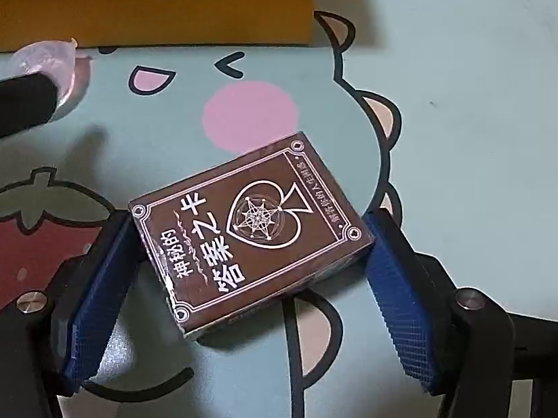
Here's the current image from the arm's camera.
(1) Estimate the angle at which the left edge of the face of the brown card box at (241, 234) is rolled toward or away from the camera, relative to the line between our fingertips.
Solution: 1° toward the camera
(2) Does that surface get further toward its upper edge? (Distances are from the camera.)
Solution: Yes
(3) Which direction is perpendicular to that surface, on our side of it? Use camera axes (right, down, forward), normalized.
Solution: (0.09, -0.40, -0.91)
